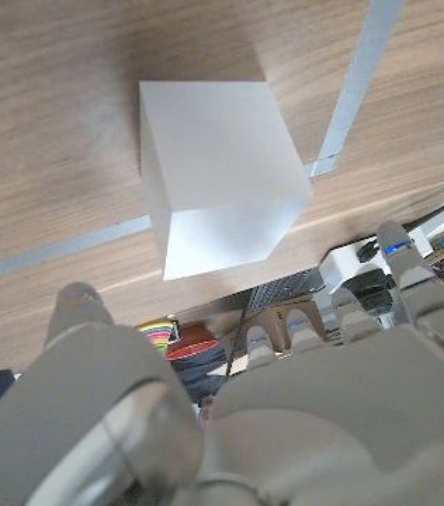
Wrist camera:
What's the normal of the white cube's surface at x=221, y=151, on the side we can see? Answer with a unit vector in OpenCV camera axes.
(0.20, -0.46, -0.87)
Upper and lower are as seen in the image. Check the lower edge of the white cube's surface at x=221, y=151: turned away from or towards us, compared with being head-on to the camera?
towards
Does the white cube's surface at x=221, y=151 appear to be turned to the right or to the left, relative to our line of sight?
right
